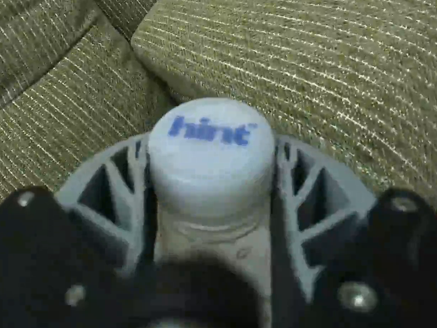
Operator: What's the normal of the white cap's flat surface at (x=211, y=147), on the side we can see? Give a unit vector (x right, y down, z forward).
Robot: [-0.01, -0.44, -0.90]
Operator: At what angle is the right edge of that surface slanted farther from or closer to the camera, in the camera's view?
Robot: 2 degrees closer to the camera
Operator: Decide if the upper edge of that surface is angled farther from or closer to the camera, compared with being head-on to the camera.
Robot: Farther from the camera
